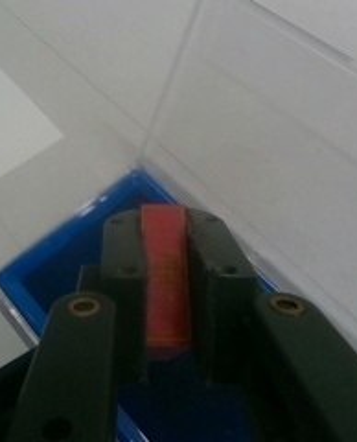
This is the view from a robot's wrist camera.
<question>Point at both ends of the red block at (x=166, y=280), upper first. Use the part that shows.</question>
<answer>(x=162, y=204) and (x=171, y=360)</answer>
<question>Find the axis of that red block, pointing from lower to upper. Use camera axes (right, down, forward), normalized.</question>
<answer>x=-0.06, y=-0.86, z=0.50</answer>
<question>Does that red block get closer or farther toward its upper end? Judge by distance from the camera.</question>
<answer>farther</answer>
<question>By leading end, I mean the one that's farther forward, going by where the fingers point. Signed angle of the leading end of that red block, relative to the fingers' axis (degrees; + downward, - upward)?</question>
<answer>-42</answer>
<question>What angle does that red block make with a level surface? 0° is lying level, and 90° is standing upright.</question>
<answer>3°</answer>
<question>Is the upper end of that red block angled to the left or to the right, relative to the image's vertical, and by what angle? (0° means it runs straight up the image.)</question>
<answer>left by 3°</answer>
